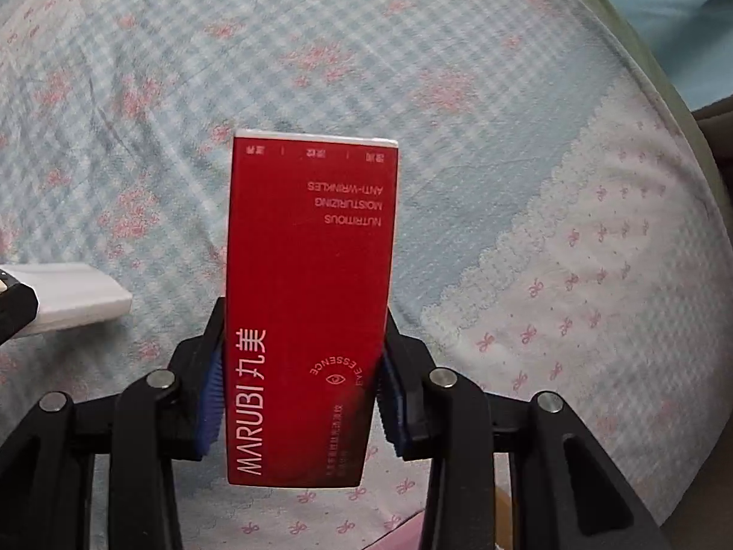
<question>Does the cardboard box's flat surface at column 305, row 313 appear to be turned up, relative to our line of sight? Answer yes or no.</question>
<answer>No.</answer>
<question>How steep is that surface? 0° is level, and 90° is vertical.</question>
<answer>12°.</answer>
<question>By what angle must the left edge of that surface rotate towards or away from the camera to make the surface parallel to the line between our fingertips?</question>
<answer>Turn it away from the camera by 1°.</answer>
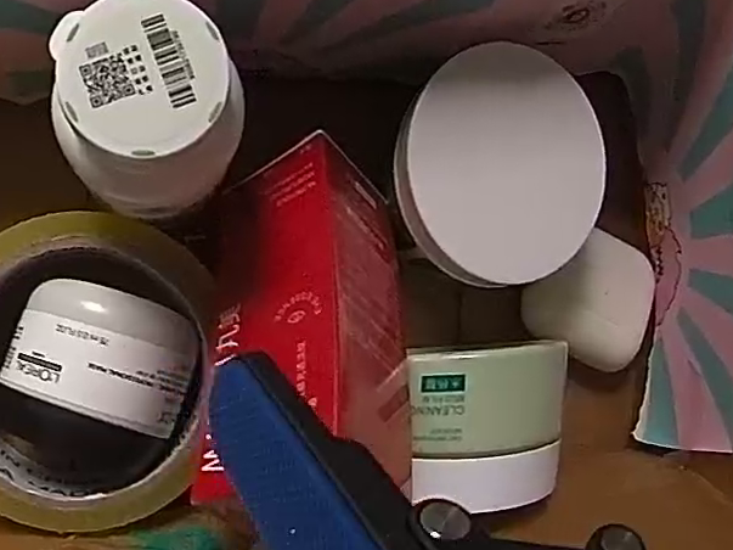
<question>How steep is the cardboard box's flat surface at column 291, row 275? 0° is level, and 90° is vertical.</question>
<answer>54°.</answer>
